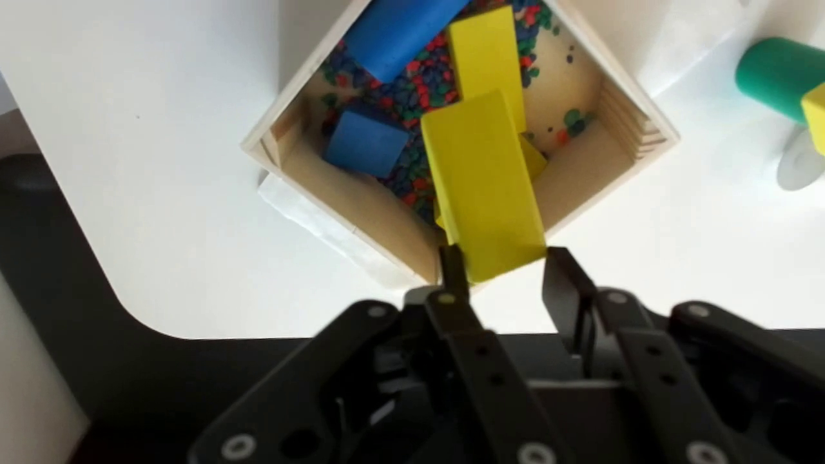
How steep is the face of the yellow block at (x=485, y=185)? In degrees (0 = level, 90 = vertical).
35 degrees.
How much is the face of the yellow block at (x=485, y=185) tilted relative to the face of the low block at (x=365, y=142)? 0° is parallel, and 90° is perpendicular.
46 degrees.
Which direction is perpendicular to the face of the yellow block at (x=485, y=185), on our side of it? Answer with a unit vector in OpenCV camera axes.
[-0.07, -0.03, -1.00]
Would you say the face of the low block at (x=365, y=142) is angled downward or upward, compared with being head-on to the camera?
Down.
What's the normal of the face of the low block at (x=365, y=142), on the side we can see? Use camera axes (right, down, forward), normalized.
[0.13, 0.68, -0.72]
